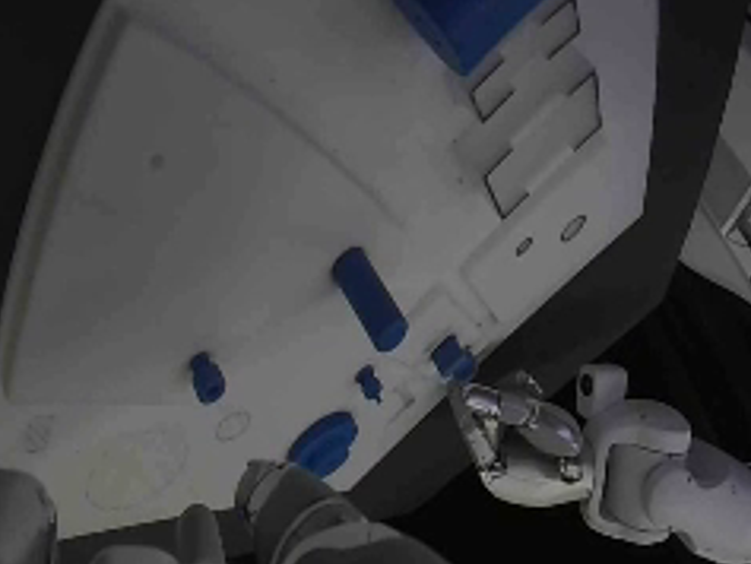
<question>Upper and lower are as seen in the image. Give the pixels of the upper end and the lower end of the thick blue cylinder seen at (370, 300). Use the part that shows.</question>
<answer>(343, 255) and (396, 345)</answer>
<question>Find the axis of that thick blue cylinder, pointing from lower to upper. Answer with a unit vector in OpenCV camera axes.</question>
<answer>(-0.52, -0.71, 0.47)</answer>
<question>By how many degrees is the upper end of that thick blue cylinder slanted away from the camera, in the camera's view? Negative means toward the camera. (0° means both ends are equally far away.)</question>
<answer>27</answer>
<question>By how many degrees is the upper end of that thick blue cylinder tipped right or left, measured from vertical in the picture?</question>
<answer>30° left</answer>
